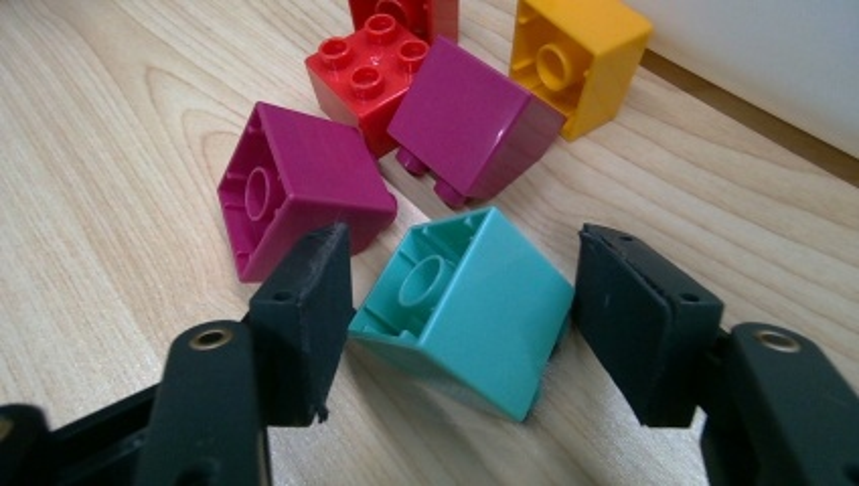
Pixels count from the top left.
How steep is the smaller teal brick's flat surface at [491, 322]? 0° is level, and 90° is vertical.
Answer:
41 degrees.
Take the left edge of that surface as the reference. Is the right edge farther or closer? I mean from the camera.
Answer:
Farther.
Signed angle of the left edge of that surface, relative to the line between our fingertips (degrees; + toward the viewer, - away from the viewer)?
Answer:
32
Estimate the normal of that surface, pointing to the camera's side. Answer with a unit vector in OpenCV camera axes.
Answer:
(0.53, -0.12, -0.84)
